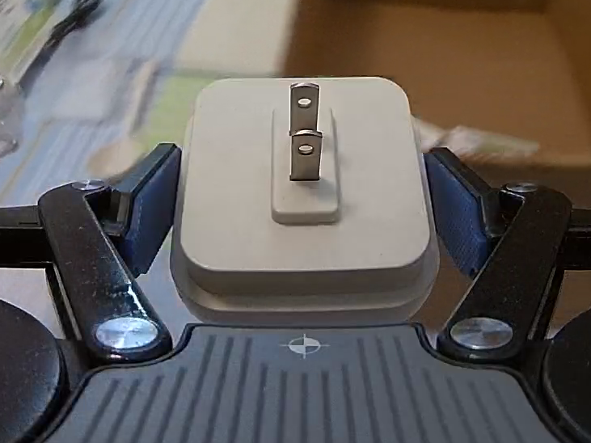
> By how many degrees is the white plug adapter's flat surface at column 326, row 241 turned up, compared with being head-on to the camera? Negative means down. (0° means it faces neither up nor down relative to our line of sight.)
30
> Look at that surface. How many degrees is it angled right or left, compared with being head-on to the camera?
0 degrees
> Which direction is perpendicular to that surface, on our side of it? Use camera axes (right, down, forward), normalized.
x=-0.03, y=-0.53, z=-0.85
